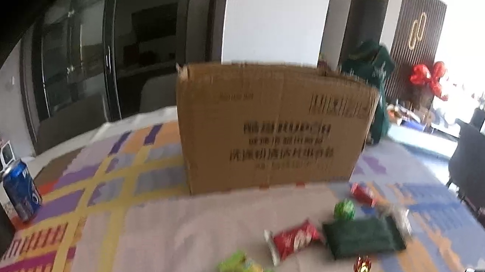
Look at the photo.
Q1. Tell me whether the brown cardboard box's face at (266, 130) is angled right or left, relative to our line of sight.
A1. right

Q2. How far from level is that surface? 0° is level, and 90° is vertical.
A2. 88°

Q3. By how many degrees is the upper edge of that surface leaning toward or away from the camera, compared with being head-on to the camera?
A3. 25° toward

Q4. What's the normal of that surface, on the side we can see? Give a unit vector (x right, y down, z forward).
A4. [0.15, 0.42, -0.89]

